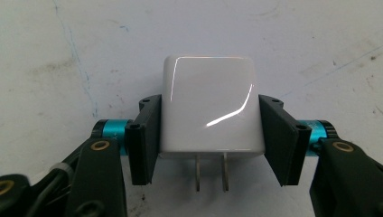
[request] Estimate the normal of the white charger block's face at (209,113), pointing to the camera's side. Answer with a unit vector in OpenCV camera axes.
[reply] (0.05, -0.37, -0.93)
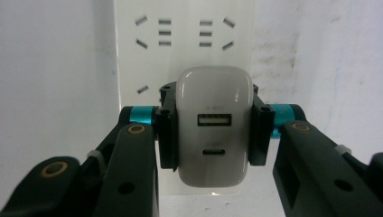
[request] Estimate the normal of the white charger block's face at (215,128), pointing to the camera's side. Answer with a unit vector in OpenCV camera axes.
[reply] (0.00, 0.20, -0.98)
